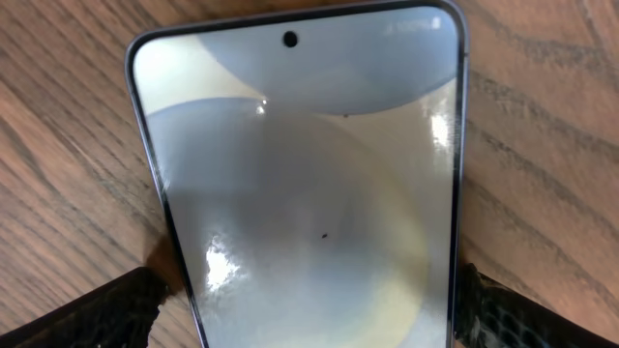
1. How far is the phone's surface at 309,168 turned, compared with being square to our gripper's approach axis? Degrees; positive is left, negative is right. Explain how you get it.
Normal (right, down, forward): x=-0.01, y=0.28, z=-0.96
Fingers: x=0.01, y=-0.44, z=0.90
Result: 0
